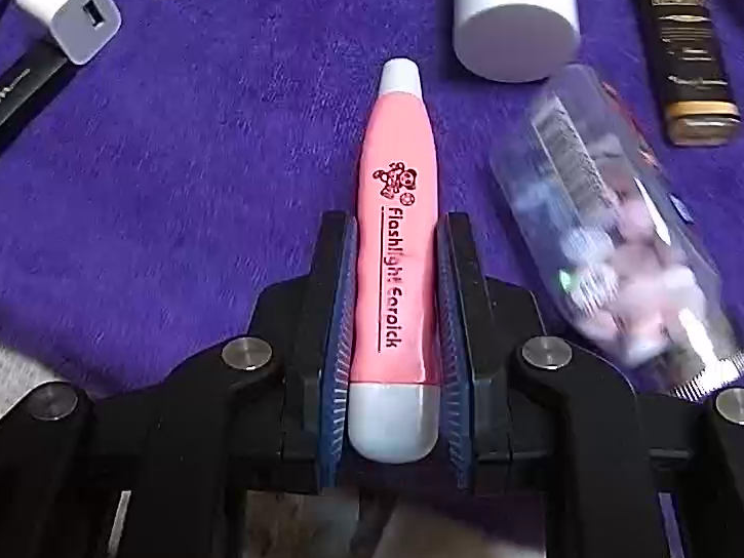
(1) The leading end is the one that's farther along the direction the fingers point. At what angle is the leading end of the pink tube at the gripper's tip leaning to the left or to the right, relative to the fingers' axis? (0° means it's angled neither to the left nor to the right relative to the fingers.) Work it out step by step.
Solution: Ends: upper (x=398, y=58); lower (x=393, y=462)
Axis, lower to upper (right, down, forward): [0.03, -0.94, 0.35]
Fingers: [0.03, -0.55, 0.83]
Result: 1° right
